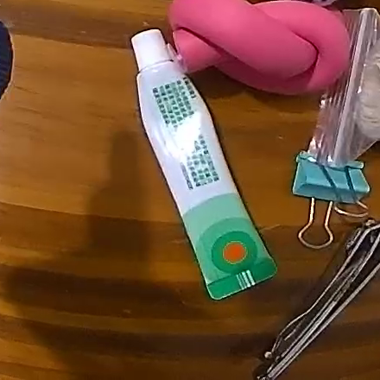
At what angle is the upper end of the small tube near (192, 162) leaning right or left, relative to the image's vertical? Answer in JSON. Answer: {"direction": "left", "degrees": 21}
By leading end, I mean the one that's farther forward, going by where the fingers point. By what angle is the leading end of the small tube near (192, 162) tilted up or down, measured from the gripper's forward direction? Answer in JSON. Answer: {"direction": "up", "degrees": 45}
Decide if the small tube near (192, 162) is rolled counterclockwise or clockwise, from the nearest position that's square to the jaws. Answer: counterclockwise
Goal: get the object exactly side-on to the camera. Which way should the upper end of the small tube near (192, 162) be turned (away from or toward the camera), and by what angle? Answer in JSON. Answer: {"turn": "away", "degrees": 2}
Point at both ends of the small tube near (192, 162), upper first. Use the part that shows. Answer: (145, 30) and (245, 290)
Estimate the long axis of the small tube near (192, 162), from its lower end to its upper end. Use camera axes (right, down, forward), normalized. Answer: [-0.34, -0.94, -0.08]
